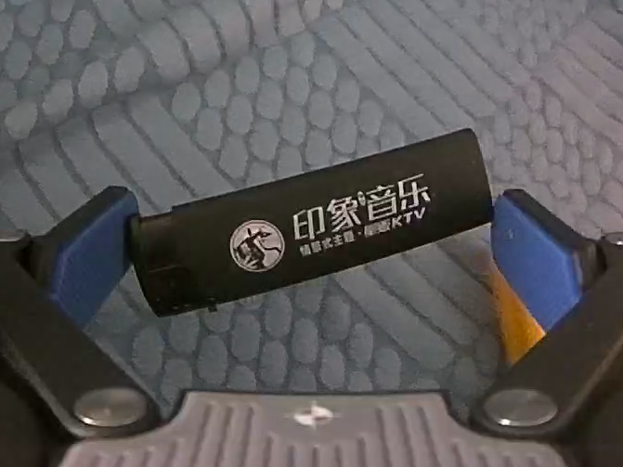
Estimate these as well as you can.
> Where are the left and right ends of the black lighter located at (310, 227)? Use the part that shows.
(129, 272) and (489, 175)
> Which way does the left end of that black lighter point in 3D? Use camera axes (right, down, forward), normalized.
[-0.96, 0.26, -0.11]
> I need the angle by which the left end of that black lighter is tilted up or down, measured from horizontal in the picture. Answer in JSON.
{"direction": "down", "degrees": 15}
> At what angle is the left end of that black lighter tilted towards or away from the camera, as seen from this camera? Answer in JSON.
{"direction": "towards", "degrees": 7}
